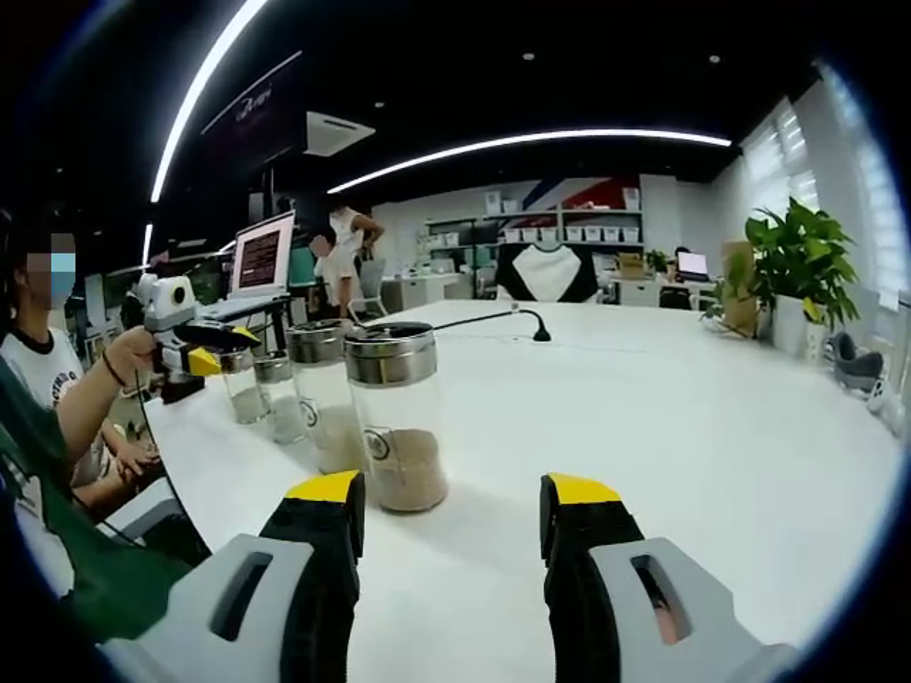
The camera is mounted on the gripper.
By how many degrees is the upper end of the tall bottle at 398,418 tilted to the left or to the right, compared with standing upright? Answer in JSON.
{"direction": "right", "degrees": 3}
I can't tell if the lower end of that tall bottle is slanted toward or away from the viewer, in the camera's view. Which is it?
away
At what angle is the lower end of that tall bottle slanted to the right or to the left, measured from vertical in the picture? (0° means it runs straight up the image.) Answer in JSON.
{"direction": "right", "degrees": 5}
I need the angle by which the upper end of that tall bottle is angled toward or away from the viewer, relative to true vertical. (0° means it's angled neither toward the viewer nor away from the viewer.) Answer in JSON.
{"direction": "toward", "degrees": 1}
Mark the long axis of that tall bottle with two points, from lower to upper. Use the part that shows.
409,513 and 391,322
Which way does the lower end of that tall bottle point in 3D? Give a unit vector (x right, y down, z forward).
(0.00, 0.97, 0.26)
